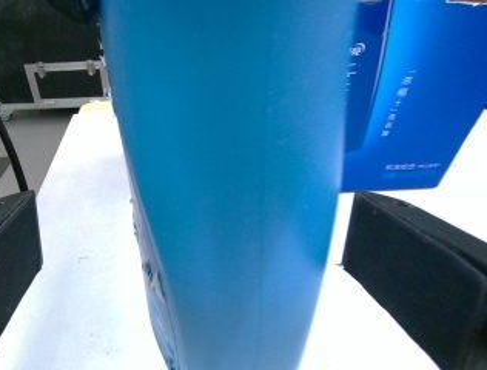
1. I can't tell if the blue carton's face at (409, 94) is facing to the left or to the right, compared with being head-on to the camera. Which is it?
Right
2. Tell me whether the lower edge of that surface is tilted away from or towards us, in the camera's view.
Away
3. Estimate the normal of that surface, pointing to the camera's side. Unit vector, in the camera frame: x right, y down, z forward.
[0.20, 0.63, -0.75]
